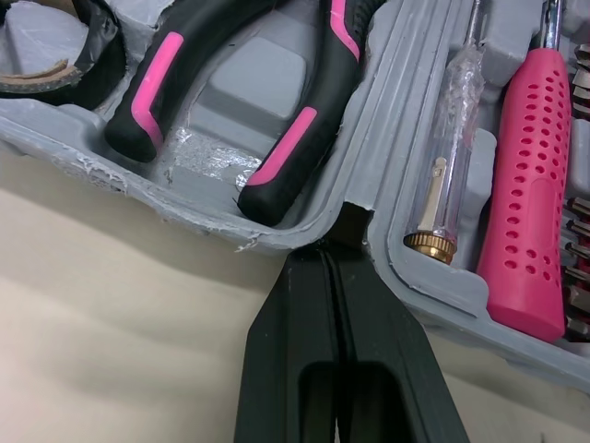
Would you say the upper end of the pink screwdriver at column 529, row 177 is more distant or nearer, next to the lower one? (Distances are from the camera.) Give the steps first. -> Ends: upper column 548, row 0; lower column 513, row 334
Axis, lower to upper (right, down, forward): (0.32, -0.88, 0.36)
Result: more distant
